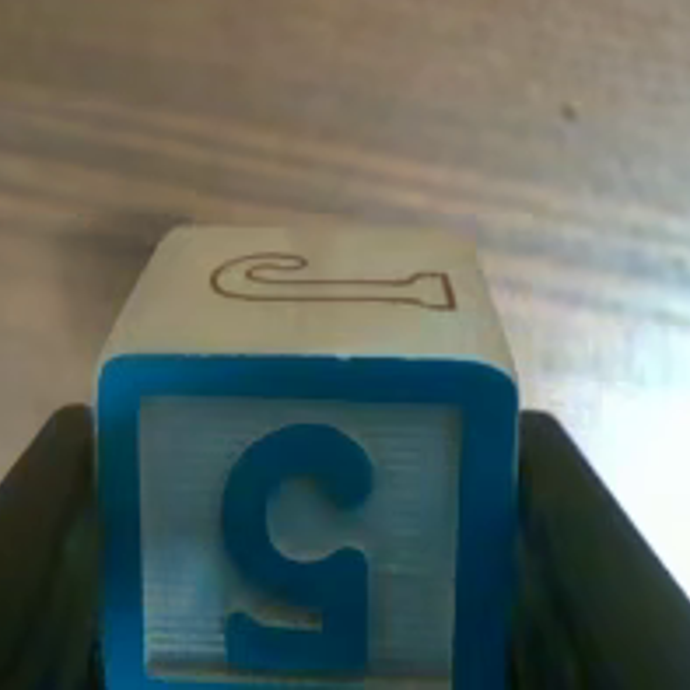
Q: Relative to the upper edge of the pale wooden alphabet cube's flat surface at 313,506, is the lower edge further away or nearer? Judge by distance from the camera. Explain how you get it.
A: Normal (right, down, forward): x=-0.03, y=0.37, z=-0.93
Result: further away
